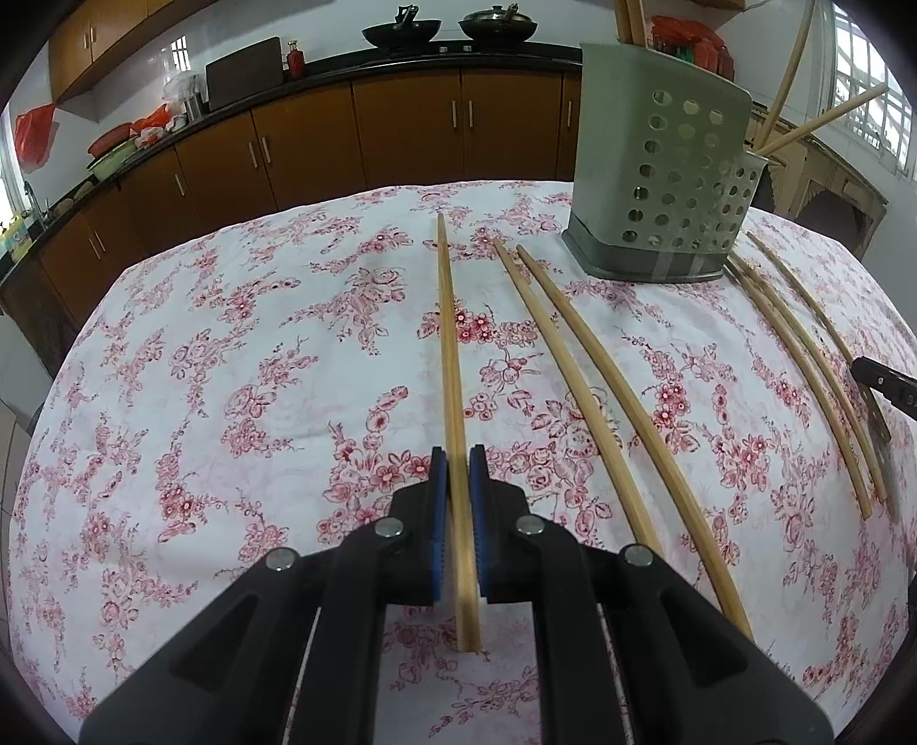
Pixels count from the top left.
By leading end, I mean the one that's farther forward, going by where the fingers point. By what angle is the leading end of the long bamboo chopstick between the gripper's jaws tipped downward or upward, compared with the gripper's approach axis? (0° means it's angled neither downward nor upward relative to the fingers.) 36 degrees up
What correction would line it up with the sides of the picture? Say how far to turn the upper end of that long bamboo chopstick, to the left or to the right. Turn it 4 degrees right
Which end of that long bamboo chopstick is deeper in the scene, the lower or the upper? Upper
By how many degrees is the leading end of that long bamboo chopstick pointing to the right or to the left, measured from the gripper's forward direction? 4 degrees left
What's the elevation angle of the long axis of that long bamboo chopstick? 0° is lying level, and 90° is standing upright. 0 degrees
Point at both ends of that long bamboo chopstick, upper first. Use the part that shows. 441,213 and 469,653
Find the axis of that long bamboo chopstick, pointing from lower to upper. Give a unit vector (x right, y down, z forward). (-0.06, -0.78, 0.63)
